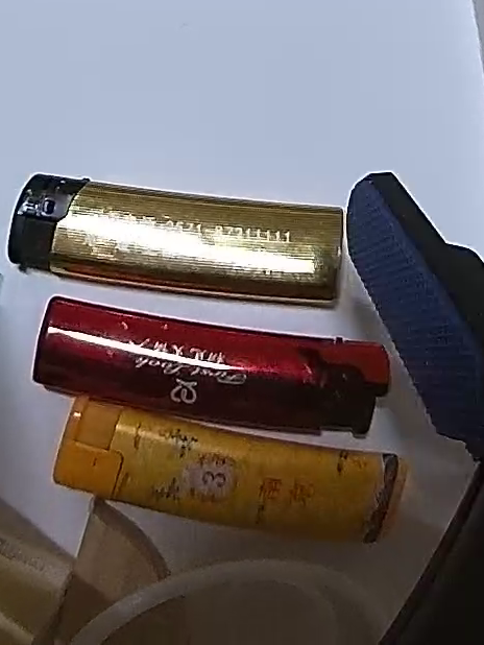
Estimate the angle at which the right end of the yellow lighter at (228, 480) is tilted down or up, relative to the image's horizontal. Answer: 12 deg down
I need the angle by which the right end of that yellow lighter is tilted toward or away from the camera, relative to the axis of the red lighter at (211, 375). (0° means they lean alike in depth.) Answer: 1 deg away
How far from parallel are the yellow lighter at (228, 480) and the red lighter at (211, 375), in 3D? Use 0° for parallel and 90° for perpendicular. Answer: 5 deg
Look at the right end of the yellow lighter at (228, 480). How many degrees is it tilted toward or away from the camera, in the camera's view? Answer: 4 deg away
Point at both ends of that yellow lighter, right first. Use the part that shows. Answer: (398, 505) and (62, 434)
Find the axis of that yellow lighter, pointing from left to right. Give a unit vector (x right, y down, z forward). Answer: [0.97, 0.24, 0.02]
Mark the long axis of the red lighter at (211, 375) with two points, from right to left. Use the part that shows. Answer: (388, 392) and (37, 341)
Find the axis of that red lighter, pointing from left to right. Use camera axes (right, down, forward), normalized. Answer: [0.99, 0.15, 0.03]
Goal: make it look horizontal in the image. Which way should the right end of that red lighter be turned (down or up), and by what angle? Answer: turn it 8 deg up
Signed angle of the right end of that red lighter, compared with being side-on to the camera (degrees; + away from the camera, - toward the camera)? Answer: 0
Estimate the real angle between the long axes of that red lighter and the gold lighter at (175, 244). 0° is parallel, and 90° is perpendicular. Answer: 2 deg
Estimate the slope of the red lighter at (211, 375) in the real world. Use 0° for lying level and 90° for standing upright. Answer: 0 deg
